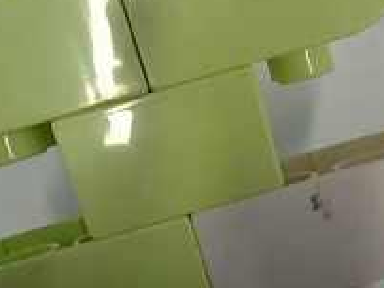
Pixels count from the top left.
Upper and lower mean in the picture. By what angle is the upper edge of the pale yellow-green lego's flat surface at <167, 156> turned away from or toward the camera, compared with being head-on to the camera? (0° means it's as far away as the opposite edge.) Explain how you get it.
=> Normal (right, down, forward): (-0.03, 0.10, -0.99)
Result: 7 deg toward the camera
